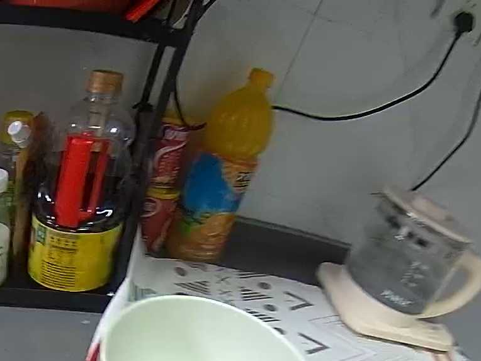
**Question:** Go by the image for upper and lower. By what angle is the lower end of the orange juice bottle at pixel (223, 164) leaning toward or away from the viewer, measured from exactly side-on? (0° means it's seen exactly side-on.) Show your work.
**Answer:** Ends: lower (186, 260); upper (264, 70)
Axis, upper to lower (right, down, forward): (-0.37, 0.90, 0.23)
Result: 13 degrees away from the viewer.

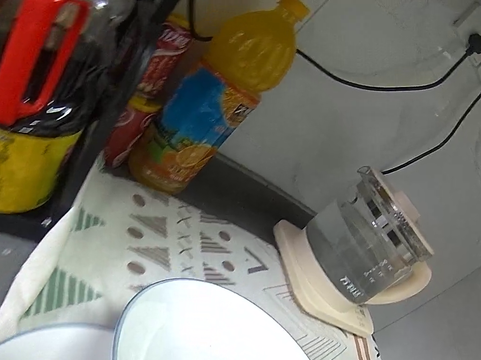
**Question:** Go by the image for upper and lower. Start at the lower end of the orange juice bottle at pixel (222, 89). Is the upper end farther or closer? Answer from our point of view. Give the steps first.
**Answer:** Ends: upper (300, 1); lower (146, 186)
Axis, lower to upper (right, down, forward): (0.65, -0.69, -0.30)
Result: Closer.

